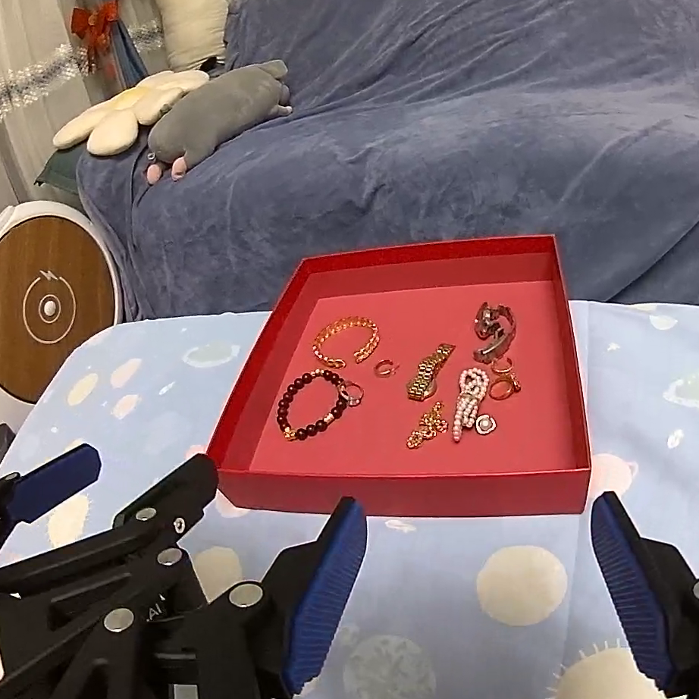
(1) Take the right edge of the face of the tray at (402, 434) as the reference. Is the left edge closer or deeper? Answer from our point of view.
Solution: deeper
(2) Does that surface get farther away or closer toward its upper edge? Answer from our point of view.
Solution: farther away
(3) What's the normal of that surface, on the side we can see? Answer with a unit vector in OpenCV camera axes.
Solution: x=-0.29, y=-0.72, z=-0.63
